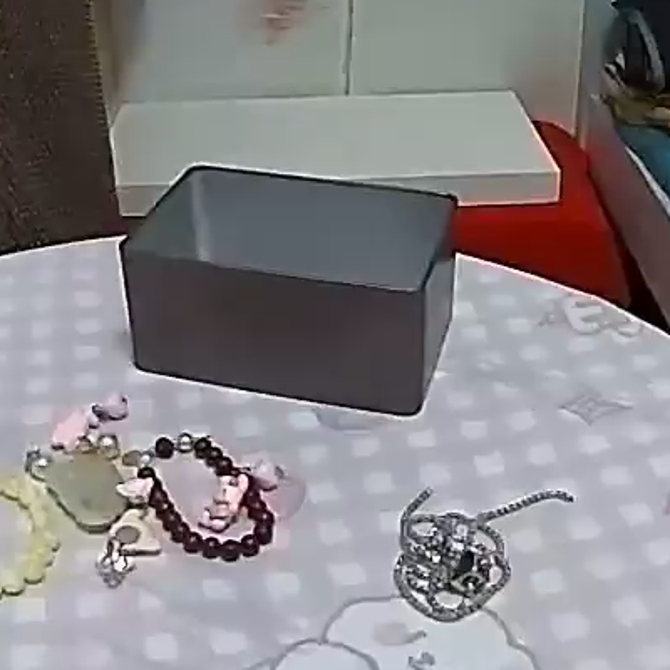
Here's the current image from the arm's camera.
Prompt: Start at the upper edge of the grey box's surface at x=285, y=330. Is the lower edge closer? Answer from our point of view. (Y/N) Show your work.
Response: Normal (right, down, forward): x=-0.25, y=0.54, z=-0.80
Result: N

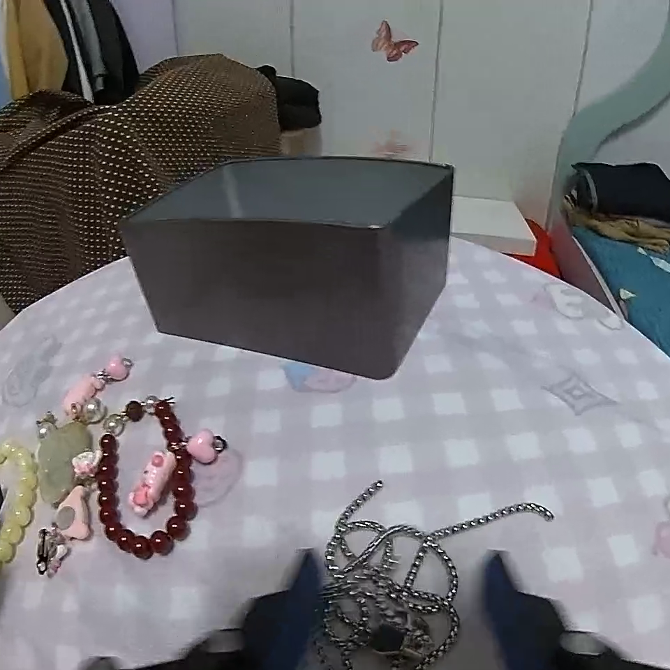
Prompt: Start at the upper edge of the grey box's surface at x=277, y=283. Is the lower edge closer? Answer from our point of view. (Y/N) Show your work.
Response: Normal (right, down, forward): x=-0.43, y=0.57, z=-0.69
Result: N

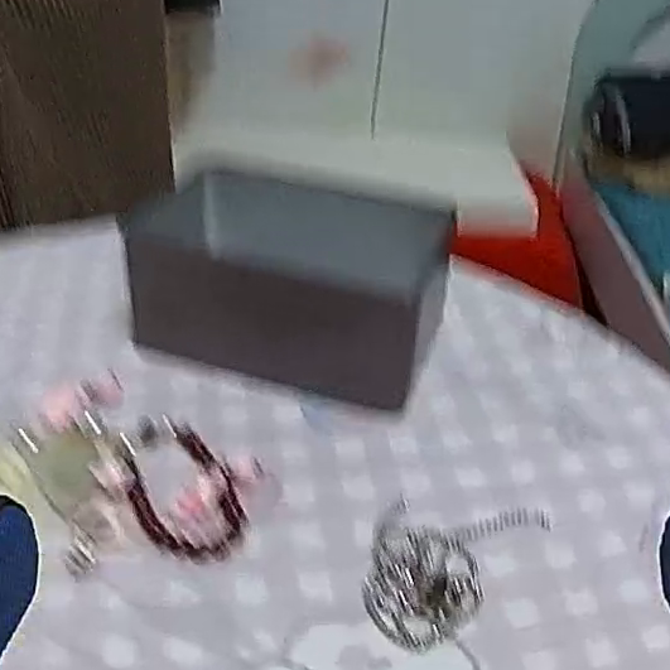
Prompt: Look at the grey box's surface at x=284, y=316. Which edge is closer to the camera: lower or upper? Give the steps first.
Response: Normal (right, down, forward): x=-0.31, y=0.54, z=-0.78
Result: The upper edge

